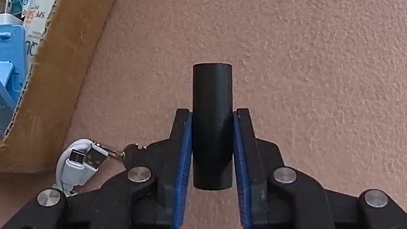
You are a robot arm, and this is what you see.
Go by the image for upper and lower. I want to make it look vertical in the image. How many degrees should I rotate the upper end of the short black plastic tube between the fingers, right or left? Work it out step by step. Ends: upper column 212, row 62; lower column 213, row 190
Result: 0 degrees.
